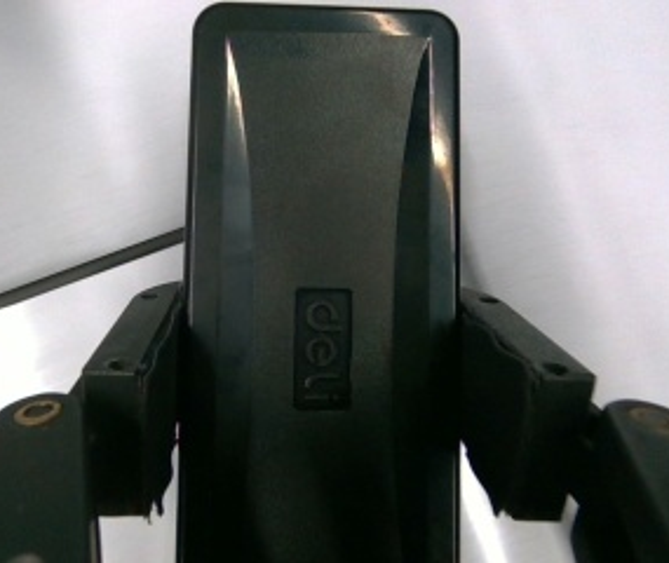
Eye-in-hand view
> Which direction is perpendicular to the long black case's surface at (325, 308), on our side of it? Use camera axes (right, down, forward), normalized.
x=0.15, y=-0.07, z=-0.99
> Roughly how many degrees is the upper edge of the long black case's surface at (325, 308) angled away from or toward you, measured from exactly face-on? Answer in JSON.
{"direction": "away", "degrees": 1}
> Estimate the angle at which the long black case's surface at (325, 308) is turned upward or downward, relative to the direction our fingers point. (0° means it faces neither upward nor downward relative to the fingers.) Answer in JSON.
{"direction": "up", "degrees": 21}
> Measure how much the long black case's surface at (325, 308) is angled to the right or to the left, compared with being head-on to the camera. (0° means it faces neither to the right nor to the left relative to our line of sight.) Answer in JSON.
{"direction": "right", "degrees": 7}
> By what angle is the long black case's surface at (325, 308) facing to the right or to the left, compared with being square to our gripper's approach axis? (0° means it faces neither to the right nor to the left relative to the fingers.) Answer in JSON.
{"direction": "none", "degrees": 0}
